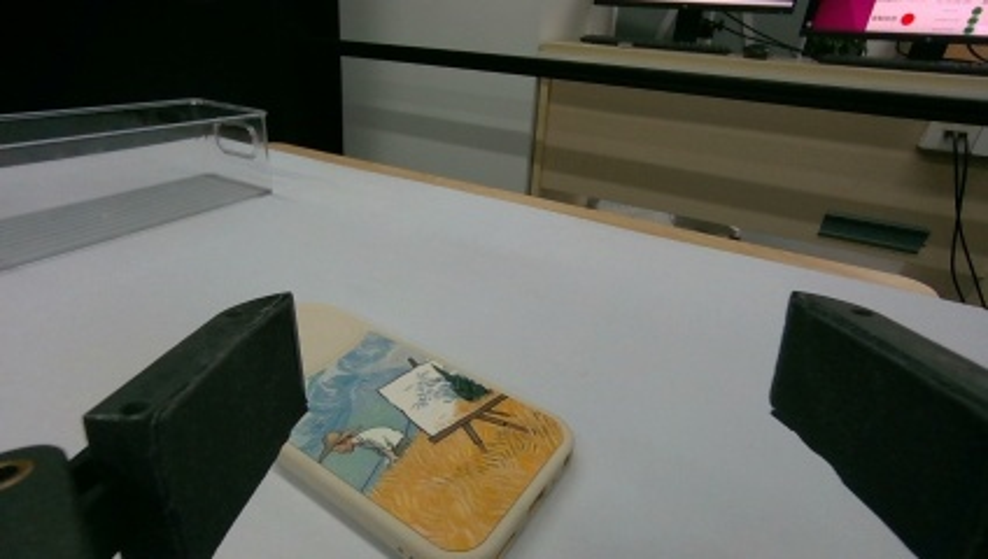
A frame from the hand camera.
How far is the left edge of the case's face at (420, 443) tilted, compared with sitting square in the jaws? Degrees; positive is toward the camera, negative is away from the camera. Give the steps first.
Normal (right, down, forward): (0.05, -0.89, -0.45)
Line between the fingertips: (1.00, 0.01, 0.01)
Result: 3
